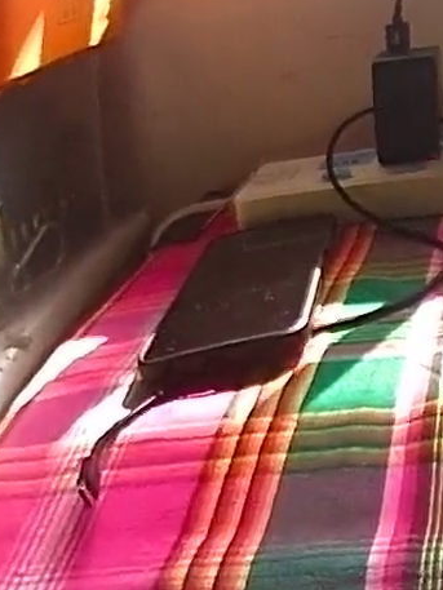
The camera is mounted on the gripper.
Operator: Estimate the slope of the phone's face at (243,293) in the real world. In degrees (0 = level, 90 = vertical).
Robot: 2°
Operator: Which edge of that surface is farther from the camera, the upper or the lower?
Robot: the upper edge
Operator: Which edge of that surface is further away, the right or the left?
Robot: the left edge
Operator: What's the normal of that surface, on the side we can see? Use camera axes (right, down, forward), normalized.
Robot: [-0.25, -0.91, -0.33]
